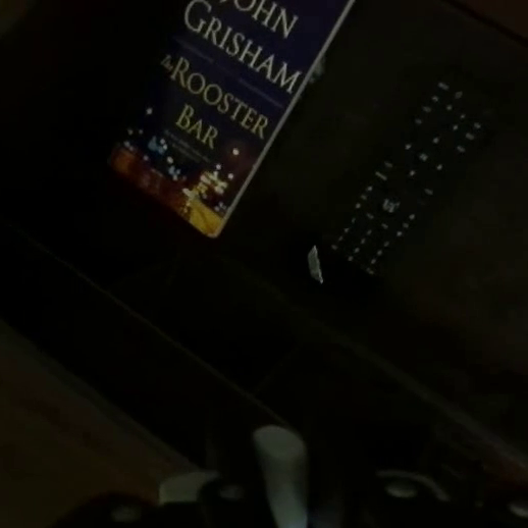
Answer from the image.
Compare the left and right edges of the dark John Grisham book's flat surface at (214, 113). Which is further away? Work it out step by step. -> Normal (right, down, forward): x=-0.30, y=0.24, z=-0.93
Result: The left edge
